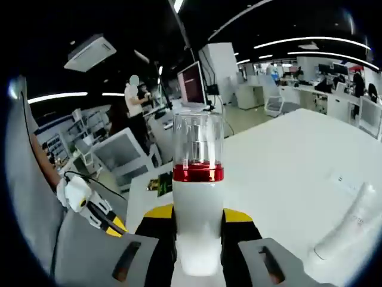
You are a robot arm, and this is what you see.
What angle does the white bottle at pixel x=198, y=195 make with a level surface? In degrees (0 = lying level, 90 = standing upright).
58°.
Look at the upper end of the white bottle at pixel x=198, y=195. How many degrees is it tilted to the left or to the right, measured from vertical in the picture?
Left by 2°.
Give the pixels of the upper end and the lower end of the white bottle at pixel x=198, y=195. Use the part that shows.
x=196, y=112 and x=201, y=276
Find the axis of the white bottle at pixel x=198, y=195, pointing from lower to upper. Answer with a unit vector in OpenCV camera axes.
(-0.03, -1.00, 0.06)
